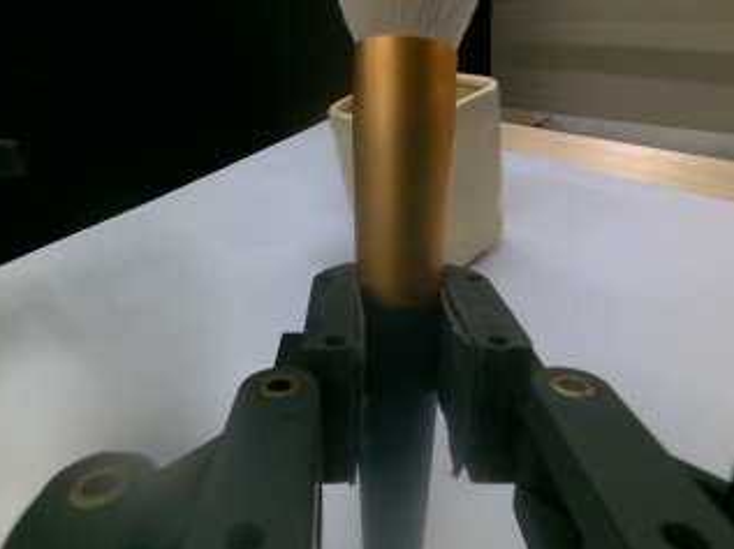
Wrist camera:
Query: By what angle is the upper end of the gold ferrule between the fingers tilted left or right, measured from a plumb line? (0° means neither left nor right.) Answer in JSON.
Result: {"direction": "right", "degrees": 10}
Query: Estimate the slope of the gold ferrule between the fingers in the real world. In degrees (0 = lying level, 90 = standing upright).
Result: 67°.
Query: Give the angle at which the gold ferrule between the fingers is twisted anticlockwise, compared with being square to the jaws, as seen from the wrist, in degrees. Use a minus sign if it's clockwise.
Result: 2
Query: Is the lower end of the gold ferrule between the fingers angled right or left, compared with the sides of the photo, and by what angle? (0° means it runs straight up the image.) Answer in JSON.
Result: {"direction": "none", "degrees": 0}
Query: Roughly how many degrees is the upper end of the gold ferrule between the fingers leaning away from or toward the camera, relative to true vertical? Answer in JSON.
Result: {"direction": "away", "degrees": 21}
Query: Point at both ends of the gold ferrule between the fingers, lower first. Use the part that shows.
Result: (402, 304) and (403, 36)
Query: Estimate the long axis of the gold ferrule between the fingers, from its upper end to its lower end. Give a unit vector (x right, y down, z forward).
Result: x=0.01, y=0.97, z=0.25
